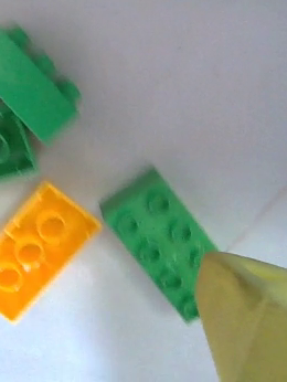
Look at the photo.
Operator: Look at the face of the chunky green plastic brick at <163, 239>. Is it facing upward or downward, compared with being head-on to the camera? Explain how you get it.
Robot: Normal (right, down, forward): x=0.18, y=0.34, z=-0.92
Result: Down
